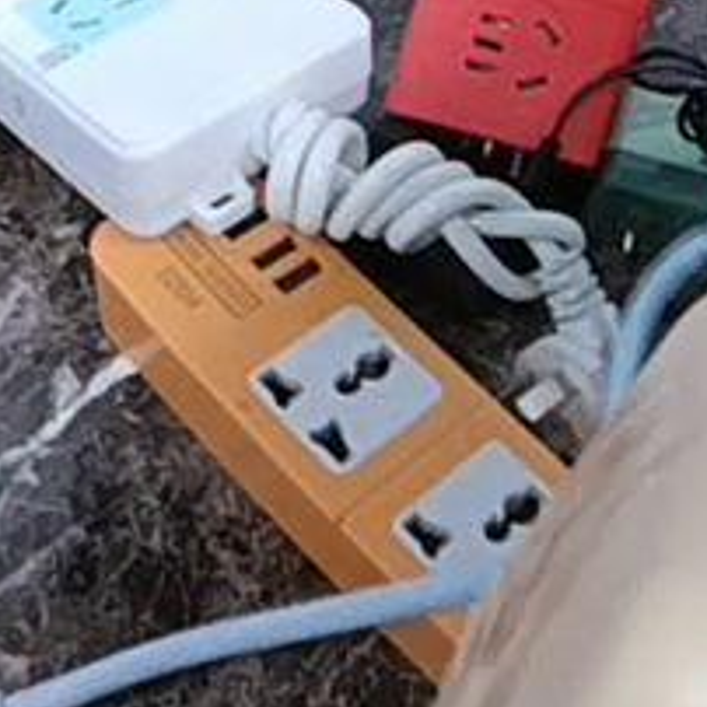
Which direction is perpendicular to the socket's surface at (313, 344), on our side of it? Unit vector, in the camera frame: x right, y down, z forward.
(0.03, -0.56, -0.83)
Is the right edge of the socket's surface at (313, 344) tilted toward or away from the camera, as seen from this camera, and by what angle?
0 degrees
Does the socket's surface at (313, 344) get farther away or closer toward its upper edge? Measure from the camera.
farther away
